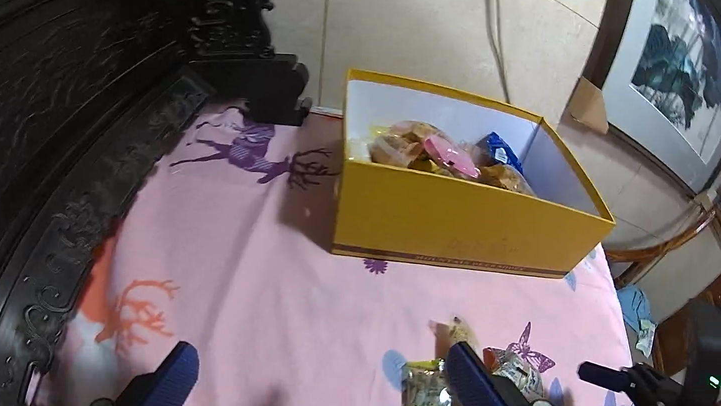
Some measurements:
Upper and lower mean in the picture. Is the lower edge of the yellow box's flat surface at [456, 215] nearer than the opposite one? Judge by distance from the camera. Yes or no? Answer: No.
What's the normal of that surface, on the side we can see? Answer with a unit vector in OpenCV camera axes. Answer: x=-0.01, y=0.71, z=-0.70
